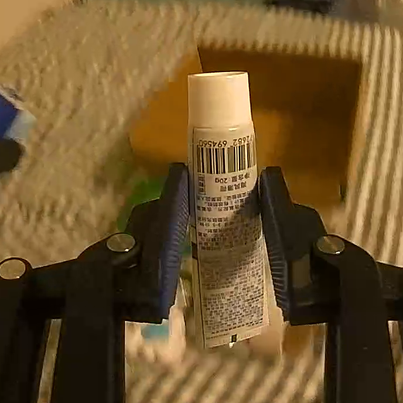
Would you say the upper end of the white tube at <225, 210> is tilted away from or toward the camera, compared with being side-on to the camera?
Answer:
toward the camera
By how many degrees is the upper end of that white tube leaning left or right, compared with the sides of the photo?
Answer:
left by 4°
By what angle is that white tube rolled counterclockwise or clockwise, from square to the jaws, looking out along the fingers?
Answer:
counterclockwise by 4°
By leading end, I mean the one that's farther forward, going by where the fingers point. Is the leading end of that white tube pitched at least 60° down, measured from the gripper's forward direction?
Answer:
nope
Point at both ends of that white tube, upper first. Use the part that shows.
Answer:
<217, 72> and <234, 346>
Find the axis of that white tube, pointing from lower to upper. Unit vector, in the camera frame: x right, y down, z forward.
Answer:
x=-0.07, y=-0.96, z=-0.29
